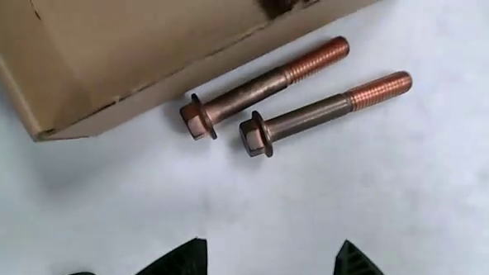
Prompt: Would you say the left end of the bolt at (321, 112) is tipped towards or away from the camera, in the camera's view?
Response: towards the camera

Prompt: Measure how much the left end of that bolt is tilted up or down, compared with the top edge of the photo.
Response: down by 21 deg

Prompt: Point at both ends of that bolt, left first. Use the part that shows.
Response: (242, 142) and (411, 78)

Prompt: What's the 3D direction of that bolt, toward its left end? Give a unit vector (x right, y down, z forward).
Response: (-0.93, 0.34, -0.13)

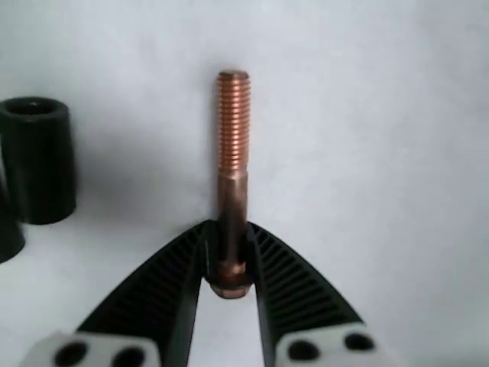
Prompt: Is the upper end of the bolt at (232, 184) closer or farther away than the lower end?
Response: closer

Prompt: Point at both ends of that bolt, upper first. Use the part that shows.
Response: (233, 70) and (231, 298)

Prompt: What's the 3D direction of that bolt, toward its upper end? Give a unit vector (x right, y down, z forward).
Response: (0.02, -0.90, -0.43)

